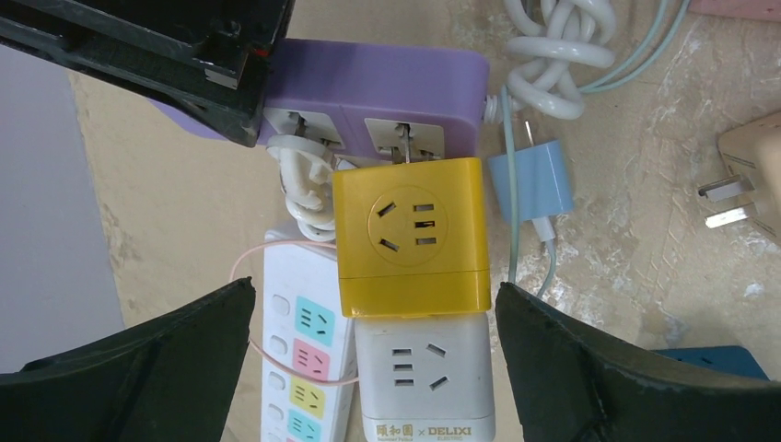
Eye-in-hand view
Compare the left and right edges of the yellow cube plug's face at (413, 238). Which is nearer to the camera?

Right

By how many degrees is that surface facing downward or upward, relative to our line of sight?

4° down

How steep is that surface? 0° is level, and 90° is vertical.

18°

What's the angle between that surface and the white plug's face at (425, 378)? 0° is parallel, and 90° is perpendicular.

5°

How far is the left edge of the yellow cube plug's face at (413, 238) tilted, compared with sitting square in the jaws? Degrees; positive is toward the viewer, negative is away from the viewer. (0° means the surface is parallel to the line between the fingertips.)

-13

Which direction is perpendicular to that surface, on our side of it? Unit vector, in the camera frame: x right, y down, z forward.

[-0.22, 0.02, -0.97]

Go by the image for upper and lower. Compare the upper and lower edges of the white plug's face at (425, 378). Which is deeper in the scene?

Lower

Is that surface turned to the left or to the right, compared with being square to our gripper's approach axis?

Left

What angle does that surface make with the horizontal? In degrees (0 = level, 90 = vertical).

17°

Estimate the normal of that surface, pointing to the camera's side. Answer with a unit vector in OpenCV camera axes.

[-0.17, 0.10, -0.98]

